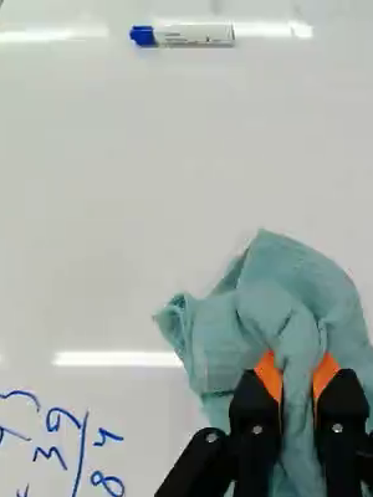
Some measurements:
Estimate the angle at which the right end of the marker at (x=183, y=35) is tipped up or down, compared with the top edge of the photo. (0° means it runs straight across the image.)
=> 2° up
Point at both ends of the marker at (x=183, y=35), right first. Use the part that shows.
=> (x=233, y=33) and (x=130, y=38)
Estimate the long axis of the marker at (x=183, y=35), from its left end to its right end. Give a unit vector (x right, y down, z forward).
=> (0.97, -0.12, -0.23)
